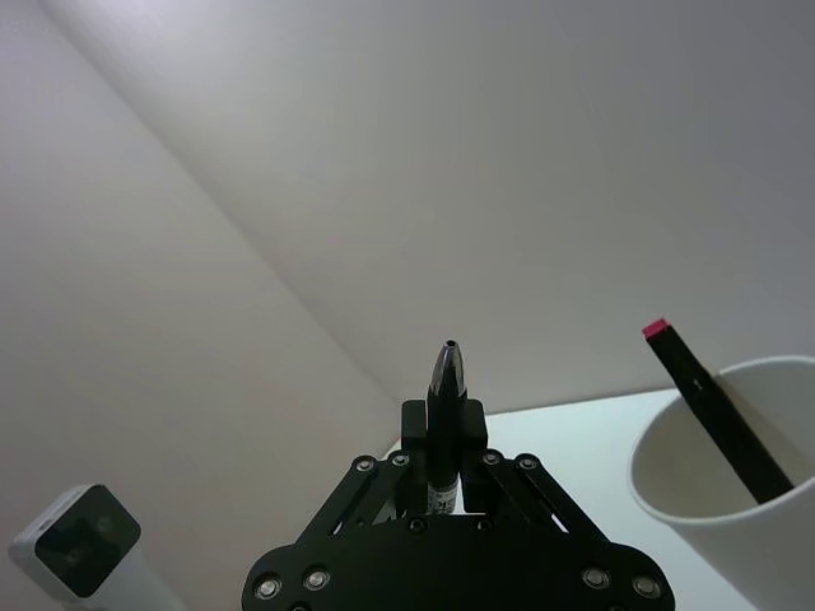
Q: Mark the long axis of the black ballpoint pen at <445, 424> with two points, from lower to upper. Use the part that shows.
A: <438, 513> and <452, 340>
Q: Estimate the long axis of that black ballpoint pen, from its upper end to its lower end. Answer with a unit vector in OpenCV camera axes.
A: [-0.03, 0.88, 0.47]
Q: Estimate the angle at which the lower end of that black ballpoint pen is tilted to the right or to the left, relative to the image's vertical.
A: 5 degrees to the left
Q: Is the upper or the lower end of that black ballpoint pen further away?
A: the lower end
